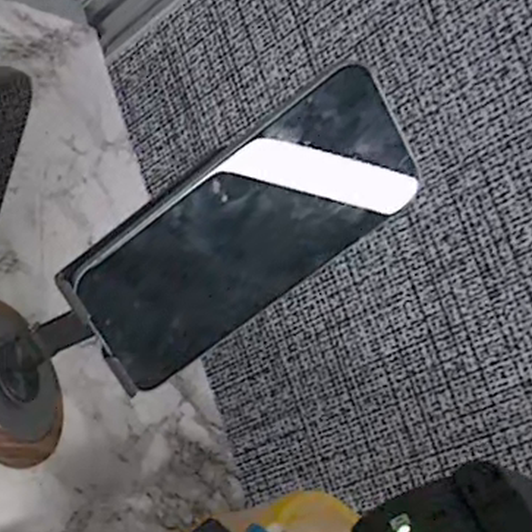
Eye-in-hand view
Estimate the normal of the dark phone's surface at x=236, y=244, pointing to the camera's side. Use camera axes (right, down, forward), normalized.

[0.35, 0.20, -0.92]

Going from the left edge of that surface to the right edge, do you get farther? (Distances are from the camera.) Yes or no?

Yes

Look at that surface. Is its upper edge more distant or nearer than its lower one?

Nearer

